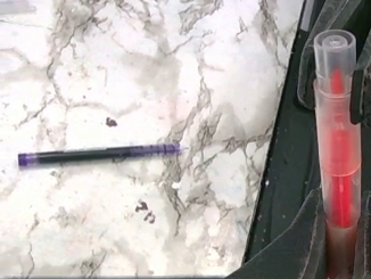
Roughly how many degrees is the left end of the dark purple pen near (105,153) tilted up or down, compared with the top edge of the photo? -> down by 4 degrees
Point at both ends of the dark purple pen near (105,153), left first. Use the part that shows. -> (18,160) and (180,148)
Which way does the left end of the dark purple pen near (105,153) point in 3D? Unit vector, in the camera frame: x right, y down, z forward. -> [-0.97, 0.07, -0.23]
